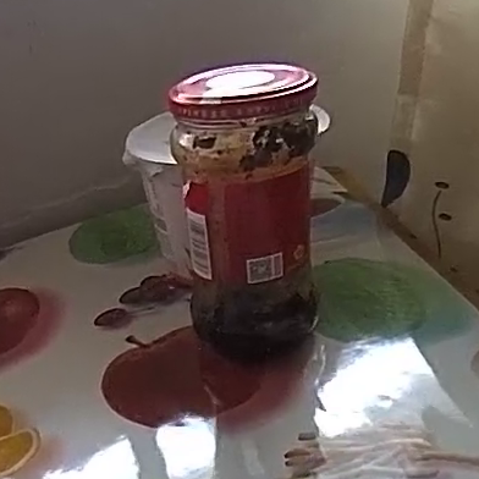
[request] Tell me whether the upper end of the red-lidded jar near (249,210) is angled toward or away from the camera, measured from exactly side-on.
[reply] Toward the camera.
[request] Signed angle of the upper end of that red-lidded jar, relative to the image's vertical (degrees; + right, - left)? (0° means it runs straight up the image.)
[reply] -5
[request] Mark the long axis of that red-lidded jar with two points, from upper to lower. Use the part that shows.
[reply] (239,64) and (266,357)
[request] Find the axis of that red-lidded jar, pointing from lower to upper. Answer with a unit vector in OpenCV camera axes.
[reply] x=-0.12, y=-0.90, z=-0.42
